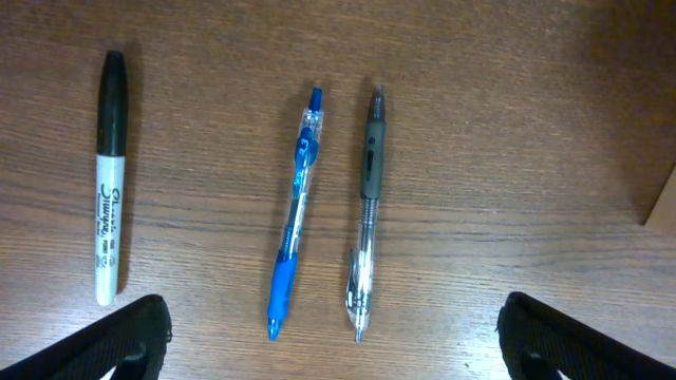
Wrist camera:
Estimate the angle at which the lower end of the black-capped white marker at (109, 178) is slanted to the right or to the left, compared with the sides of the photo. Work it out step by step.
Ends: lower (105, 305); upper (115, 50)
Result: To the left by 2°
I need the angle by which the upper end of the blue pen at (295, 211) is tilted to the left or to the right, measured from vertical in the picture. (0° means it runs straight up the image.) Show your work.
Ends: upper (318, 88); lower (272, 340)
Result: To the right by 10°
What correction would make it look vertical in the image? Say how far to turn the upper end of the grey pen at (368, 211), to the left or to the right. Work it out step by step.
Ends: upper (380, 86); lower (354, 341)
Result: Turn it to the left by 6°
